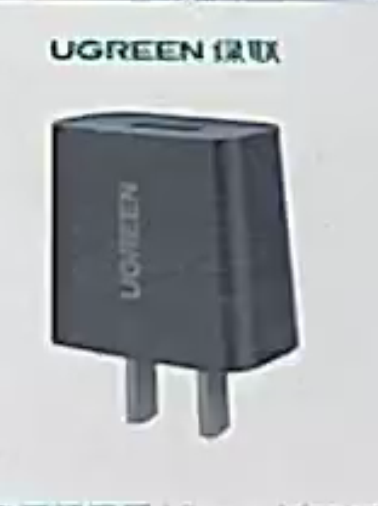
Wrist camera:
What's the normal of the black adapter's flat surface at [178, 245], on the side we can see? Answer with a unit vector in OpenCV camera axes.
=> x=0.05, y=-0.57, z=-0.82
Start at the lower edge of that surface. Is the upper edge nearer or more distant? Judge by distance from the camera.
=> More distant
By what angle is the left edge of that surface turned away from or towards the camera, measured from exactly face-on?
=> Towards by 3°
